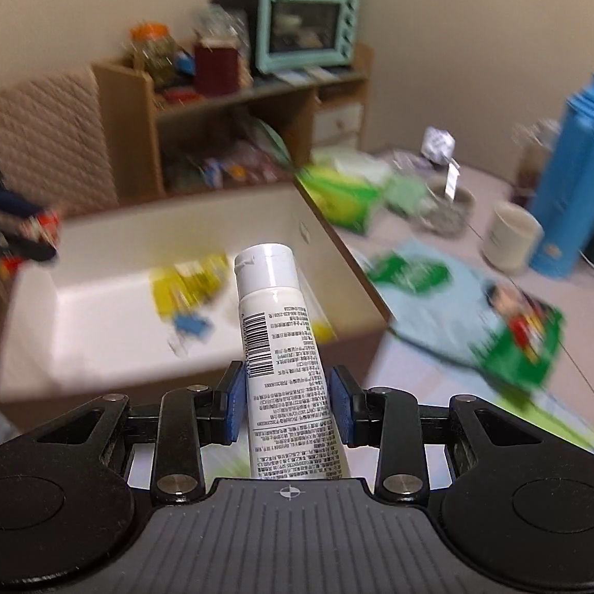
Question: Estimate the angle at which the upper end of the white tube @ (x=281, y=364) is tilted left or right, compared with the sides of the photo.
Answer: 8 degrees left

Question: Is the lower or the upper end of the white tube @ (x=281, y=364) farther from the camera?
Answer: upper

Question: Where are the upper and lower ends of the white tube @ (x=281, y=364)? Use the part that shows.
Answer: (x=265, y=244) and (x=298, y=483)

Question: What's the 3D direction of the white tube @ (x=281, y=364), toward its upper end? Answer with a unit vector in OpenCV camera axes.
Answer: (-0.15, -0.88, 0.45)

